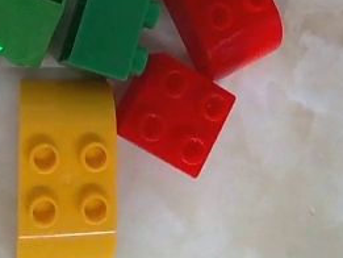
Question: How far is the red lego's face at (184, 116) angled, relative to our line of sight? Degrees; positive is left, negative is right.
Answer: -19

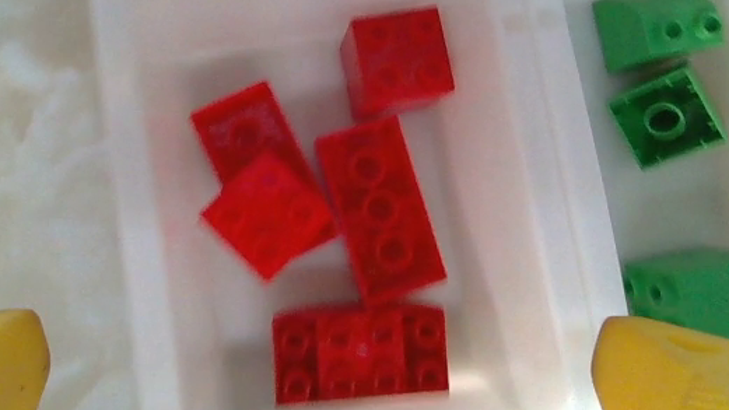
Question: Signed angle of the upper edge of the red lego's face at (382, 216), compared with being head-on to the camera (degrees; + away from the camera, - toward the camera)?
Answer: -4

